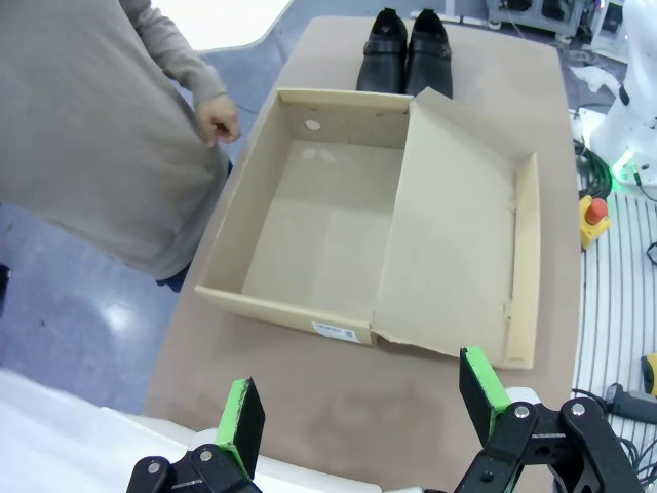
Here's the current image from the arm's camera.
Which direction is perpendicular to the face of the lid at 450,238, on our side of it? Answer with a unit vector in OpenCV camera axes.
(0.42, -0.23, -0.88)
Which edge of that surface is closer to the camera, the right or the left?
Left.
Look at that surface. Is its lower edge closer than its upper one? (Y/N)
Y
